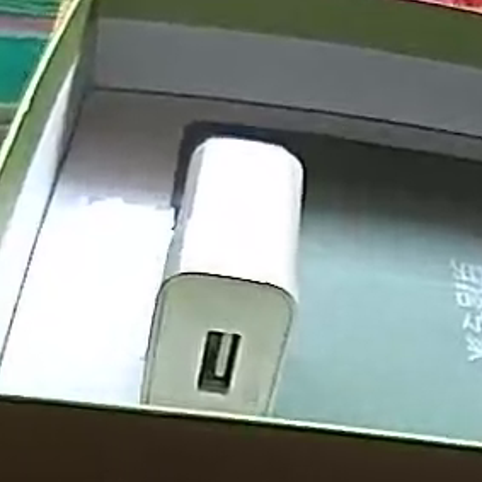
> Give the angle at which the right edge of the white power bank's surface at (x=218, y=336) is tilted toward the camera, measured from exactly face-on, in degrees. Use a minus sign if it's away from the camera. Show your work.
Normal (right, down, forward): [-0.10, 0.55, -0.83]
Result: 8
